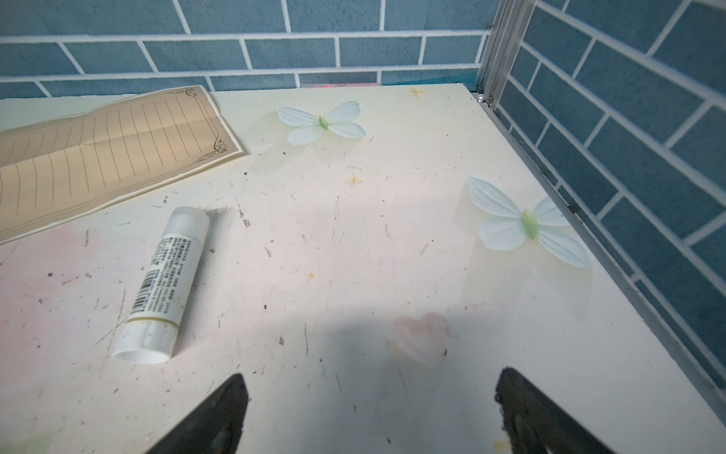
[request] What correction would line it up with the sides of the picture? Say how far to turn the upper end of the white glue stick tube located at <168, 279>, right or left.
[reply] turn it 20° left
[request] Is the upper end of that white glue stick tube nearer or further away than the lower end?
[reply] further away
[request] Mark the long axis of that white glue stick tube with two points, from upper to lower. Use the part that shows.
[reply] <194, 208> and <137, 363>
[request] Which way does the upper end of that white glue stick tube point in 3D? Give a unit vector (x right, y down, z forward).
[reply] [-0.11, -0.76, 0.64]
